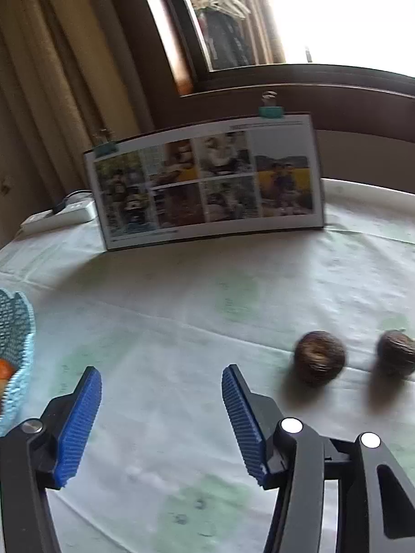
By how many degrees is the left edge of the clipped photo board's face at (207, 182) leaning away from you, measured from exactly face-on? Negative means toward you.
6
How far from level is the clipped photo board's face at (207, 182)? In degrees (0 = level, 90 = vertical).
72°.
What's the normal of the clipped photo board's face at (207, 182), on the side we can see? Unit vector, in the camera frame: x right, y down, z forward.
[-0.11, 0.36, -0.92]
